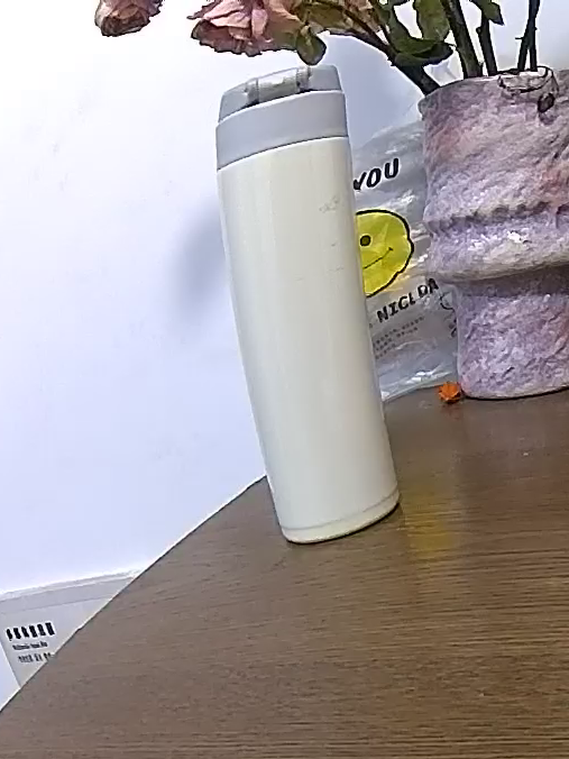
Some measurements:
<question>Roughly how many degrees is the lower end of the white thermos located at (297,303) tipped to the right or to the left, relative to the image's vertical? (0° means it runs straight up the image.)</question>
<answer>7° right.</answer>
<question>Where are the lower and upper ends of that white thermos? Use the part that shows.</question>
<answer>(341,537) and (280,69)</answer>
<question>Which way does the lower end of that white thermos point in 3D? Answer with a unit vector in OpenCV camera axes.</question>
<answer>x=0.23, y=0.96, z=0.15</answer>
